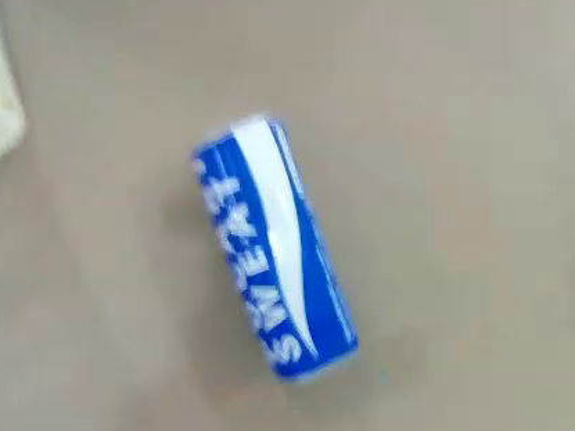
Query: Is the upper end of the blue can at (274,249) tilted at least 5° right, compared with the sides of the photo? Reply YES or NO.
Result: NO
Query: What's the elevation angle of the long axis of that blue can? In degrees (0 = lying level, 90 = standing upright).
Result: 1°
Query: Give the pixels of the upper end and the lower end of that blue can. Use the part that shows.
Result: (233,124) and (320,372)
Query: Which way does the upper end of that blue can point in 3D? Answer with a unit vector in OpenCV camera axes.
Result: (-0.33, -0.94, 0.02)
